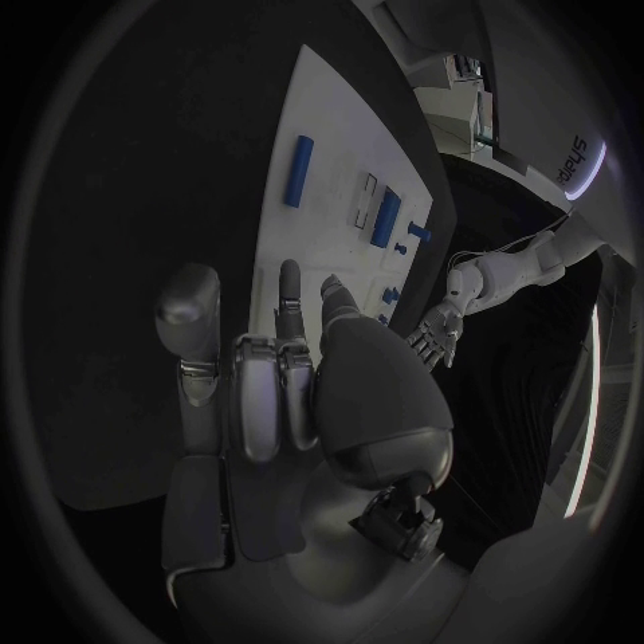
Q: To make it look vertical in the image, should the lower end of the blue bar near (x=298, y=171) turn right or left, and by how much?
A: Turn it right by 13°.
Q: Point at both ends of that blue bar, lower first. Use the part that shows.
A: (x=290, y=206) and (x=306, y=136)
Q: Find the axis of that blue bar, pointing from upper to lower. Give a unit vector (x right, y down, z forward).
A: [-0.29, 0.84, 0.46]
